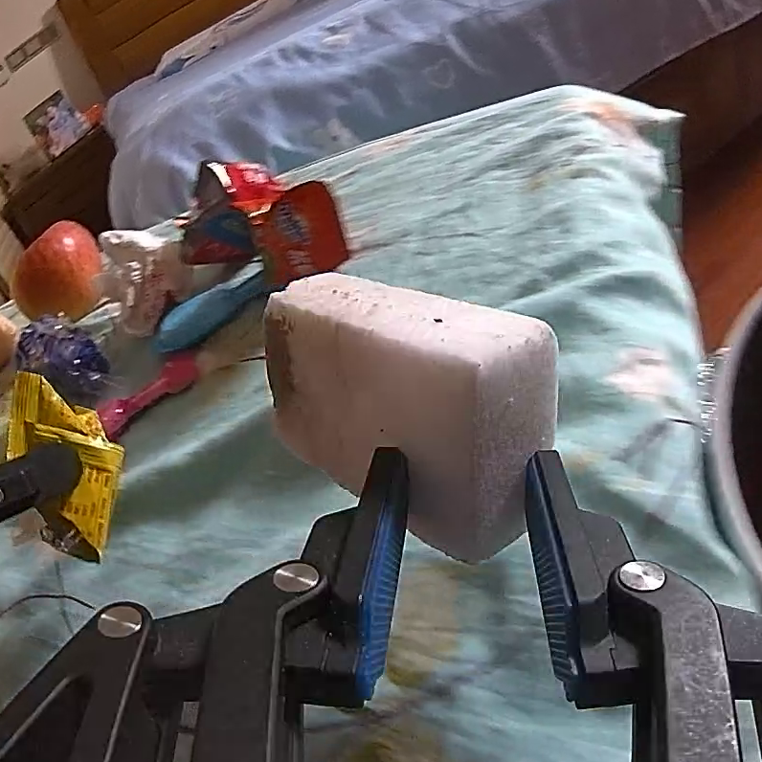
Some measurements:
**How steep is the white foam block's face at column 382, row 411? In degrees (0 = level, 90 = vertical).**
56 deg

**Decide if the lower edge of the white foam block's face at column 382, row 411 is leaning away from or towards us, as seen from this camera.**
away from us

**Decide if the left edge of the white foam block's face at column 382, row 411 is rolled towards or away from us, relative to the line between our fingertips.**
away from us

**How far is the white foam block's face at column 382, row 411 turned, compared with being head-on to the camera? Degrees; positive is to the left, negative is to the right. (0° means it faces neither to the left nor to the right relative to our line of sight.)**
51

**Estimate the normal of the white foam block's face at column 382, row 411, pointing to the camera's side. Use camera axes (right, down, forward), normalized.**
x=-0.75, y=0.23, z=-0.62

